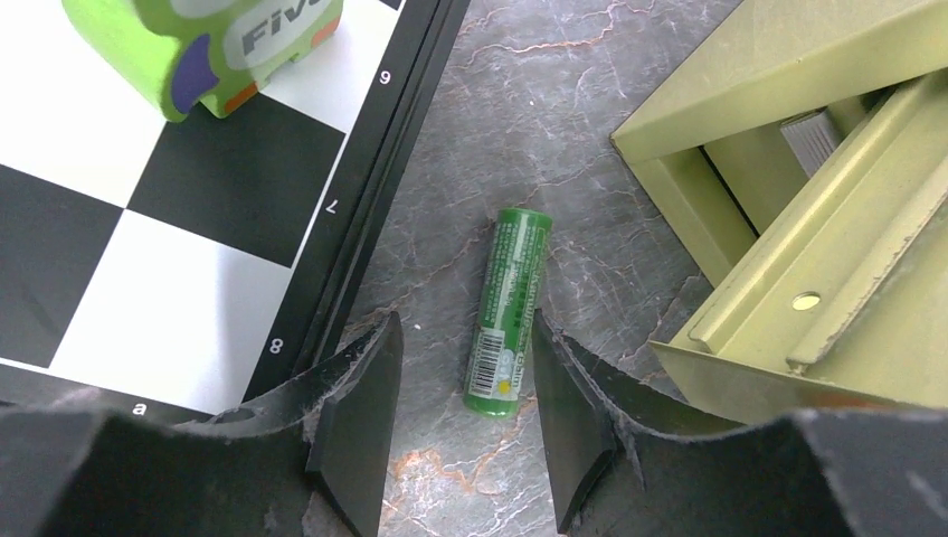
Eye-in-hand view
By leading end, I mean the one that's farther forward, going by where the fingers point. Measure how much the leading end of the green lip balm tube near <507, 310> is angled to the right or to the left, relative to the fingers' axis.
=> to the right by 15°
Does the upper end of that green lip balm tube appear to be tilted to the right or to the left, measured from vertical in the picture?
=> to the right
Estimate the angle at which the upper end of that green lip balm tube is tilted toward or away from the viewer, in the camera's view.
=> away from the viewer by 6°
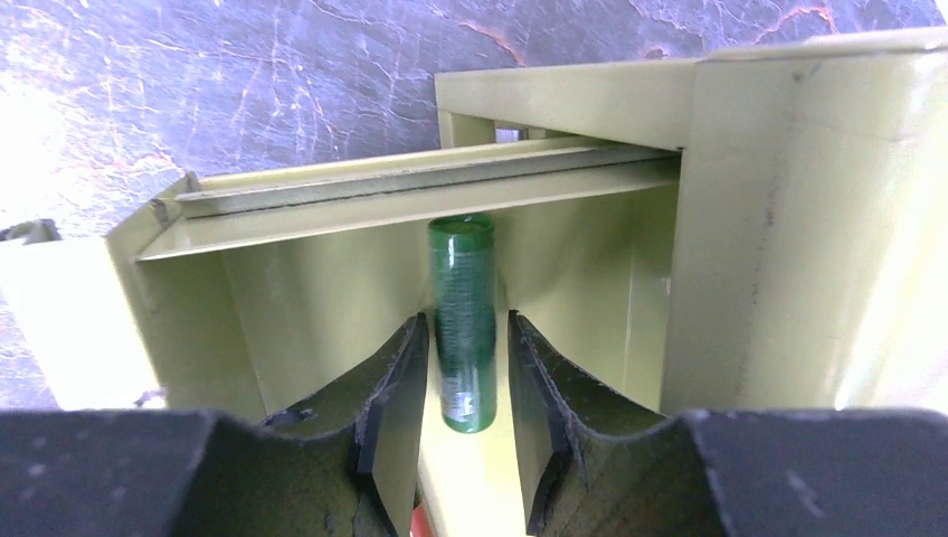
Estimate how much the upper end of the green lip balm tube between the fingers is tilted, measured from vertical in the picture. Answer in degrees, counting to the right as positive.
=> -2
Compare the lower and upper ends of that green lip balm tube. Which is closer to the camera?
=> the upper end
